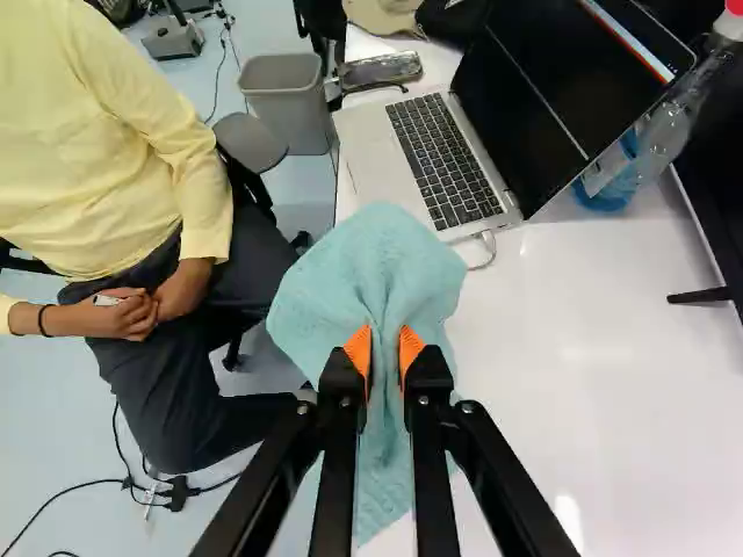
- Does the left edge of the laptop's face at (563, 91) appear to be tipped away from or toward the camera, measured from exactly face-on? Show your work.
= Normal (right, down, forward): (-0.93, 0.12, -0.34)
Result: Away from the camera.
